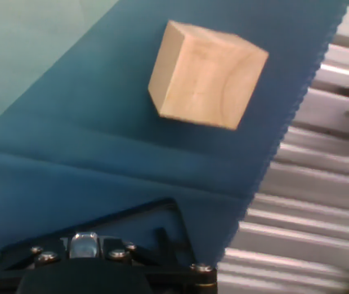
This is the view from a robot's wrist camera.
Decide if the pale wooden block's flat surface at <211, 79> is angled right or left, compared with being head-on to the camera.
right

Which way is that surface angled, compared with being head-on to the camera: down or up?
down

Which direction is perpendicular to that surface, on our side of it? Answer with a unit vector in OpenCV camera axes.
[0.18, 0.43, -0.88]

